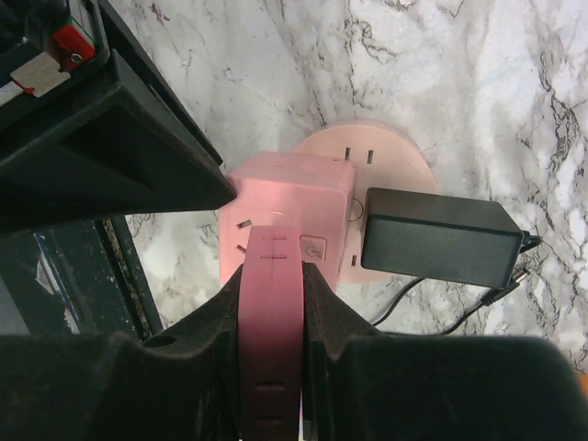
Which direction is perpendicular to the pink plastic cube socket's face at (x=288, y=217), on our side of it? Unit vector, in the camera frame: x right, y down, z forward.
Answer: [-0.22, 0.33, -0.92]
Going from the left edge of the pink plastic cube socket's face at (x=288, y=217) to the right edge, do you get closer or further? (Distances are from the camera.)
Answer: Closer.
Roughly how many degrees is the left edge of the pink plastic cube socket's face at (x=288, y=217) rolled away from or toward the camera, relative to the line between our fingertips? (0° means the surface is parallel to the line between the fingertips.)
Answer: Away by 12 degrees.
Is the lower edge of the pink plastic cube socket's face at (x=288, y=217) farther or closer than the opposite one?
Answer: Farther.
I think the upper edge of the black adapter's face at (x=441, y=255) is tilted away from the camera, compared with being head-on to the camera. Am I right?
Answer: No.
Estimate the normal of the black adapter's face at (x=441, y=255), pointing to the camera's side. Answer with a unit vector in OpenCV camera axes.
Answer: [-0.19, 0.34, -0.92]
